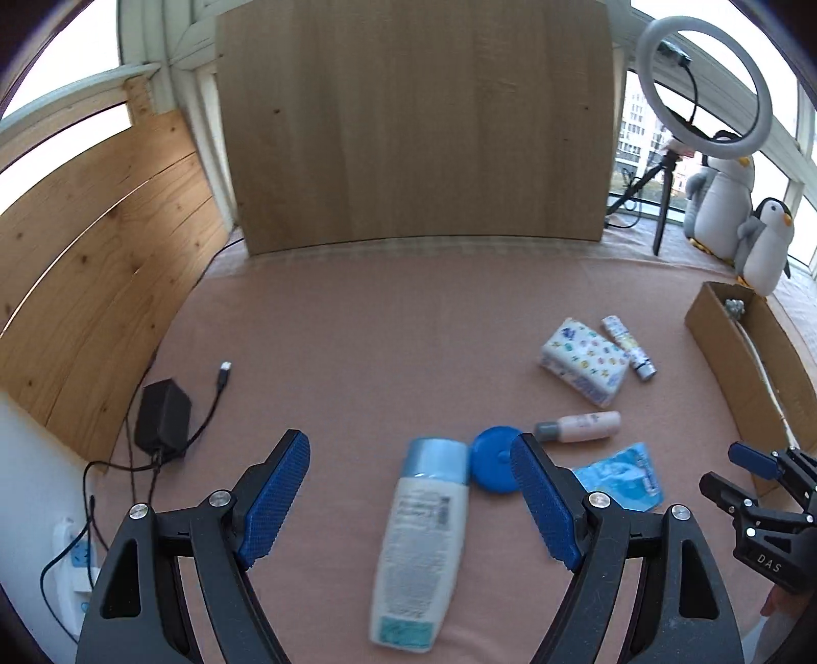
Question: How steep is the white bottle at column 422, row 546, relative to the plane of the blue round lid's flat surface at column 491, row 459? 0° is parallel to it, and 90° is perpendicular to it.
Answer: 2 deg

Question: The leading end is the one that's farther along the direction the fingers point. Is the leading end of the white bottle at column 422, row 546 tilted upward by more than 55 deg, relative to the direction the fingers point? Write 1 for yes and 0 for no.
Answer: 0

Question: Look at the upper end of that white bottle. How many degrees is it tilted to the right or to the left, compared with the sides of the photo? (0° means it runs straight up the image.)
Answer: to the right by 11 deg

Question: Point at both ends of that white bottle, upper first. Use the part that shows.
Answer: column 441, row 438 and column 400, row 649

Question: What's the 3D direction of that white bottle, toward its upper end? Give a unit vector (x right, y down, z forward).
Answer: x=0.19, y=-0.76, z=0.62

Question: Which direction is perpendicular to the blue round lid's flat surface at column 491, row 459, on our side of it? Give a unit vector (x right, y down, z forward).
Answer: x=-0.03, y=-0.67, z=-0.74

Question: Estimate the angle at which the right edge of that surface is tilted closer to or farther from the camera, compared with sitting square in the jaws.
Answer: closer to the camera by 2 deg

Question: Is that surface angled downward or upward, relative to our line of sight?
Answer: upward

